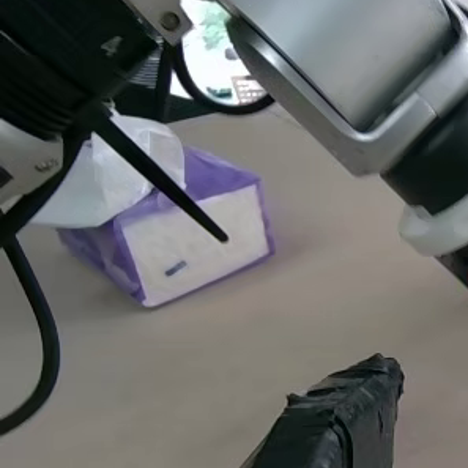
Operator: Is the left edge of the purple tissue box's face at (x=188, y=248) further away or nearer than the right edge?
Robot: nearer
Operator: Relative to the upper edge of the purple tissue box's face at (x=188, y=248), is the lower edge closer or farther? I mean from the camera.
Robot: farther
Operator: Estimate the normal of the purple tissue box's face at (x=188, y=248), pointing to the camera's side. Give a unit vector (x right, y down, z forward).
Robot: x=0.46, y=0.22, z=-0.86
